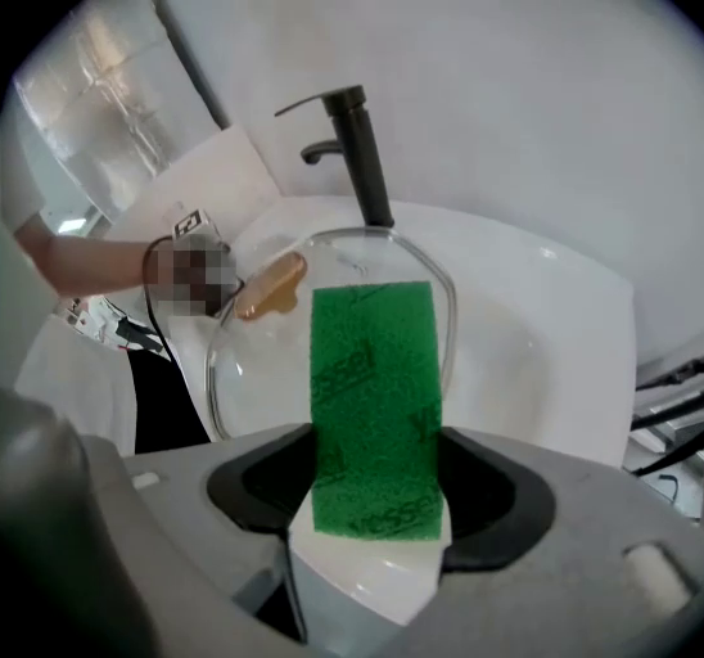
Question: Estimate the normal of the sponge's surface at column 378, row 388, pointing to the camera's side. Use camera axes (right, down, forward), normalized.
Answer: (-0.16, -0.22, -0.96)

